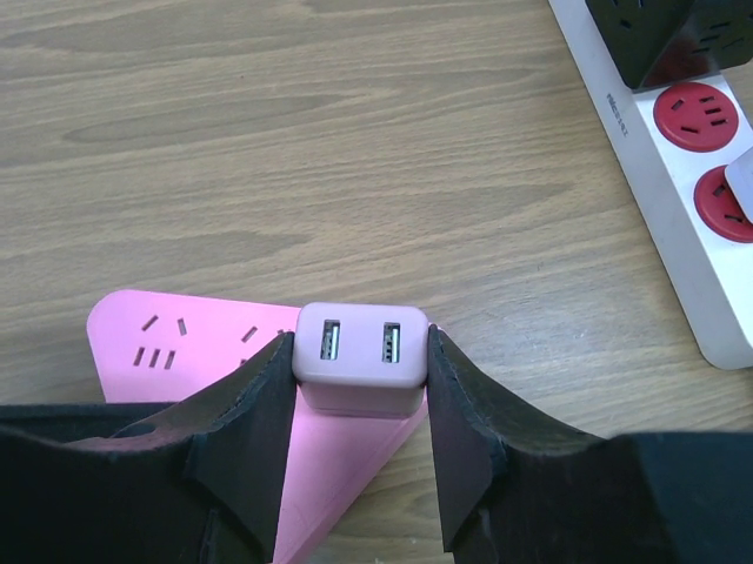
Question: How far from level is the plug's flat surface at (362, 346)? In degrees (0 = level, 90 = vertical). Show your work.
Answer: Normal (right, down, forward): [0.01, -0.38, -0.92]
Up: [-0.04, -0.28, -0.96]
Result: 7 deg

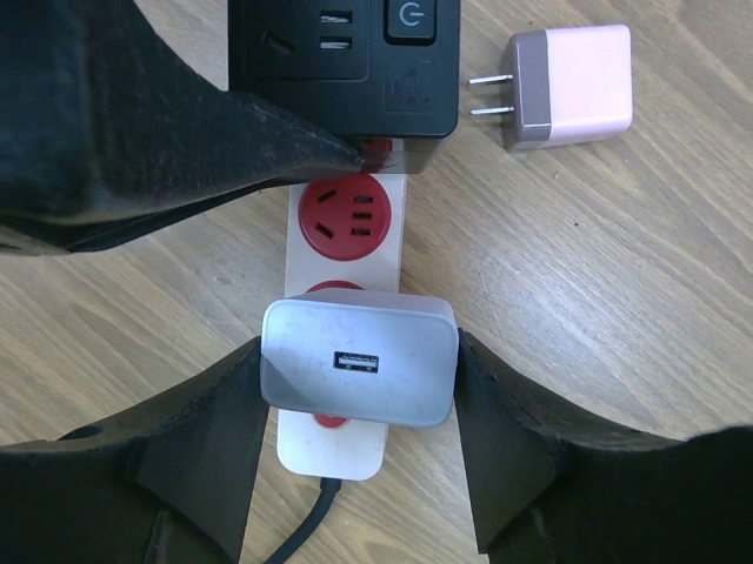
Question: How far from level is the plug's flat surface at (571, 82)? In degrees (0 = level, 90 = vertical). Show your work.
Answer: Normal (right, down, forward): [-0.06, 0.10, -0.99]
Up: [-0.10, 0.09, -0.99]
Result: 2 deg

